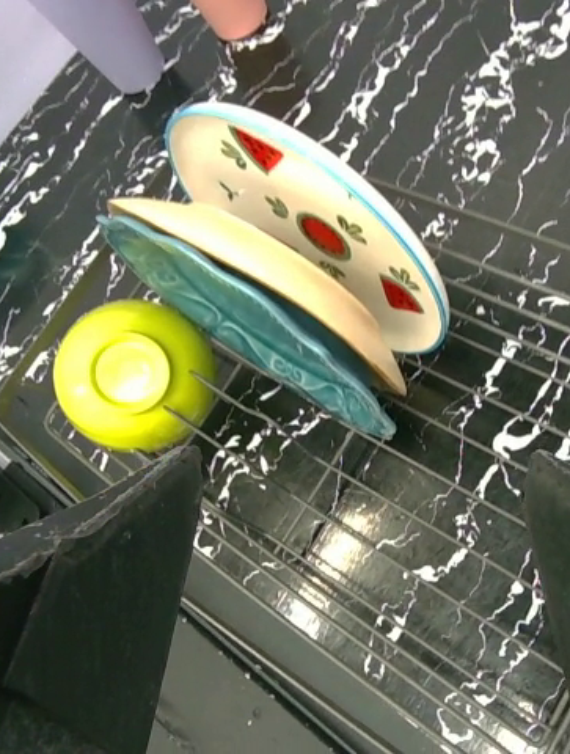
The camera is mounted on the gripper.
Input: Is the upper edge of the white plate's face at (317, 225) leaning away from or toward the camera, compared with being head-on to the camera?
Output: Toward the camera
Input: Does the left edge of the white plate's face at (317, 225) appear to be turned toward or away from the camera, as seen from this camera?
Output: Away from the camera
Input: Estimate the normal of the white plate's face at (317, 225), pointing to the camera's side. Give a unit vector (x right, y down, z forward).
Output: [-0.59, 0.79, -0.18]
